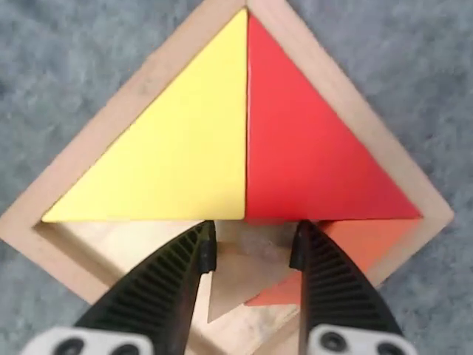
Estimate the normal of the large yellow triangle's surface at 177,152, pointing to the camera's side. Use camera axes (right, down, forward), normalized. (0.08, 0.20, -0.98)
